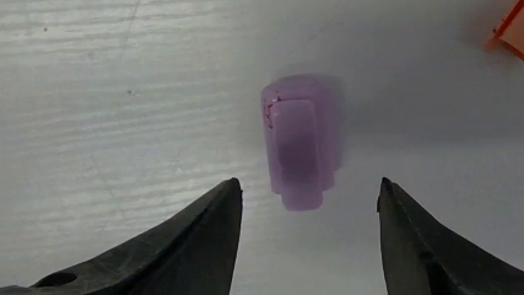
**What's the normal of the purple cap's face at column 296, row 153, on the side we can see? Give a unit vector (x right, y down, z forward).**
(-0.10, 0.33, -0.94)

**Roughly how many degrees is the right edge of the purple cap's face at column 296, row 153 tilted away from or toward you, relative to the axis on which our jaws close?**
Away from me by 2 degrees

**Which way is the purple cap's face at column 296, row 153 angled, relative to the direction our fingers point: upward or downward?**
Upward

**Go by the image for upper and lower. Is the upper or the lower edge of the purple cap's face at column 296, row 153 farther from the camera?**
The lower edge

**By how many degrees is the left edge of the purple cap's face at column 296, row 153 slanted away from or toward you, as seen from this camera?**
Away from me by 2 degrees

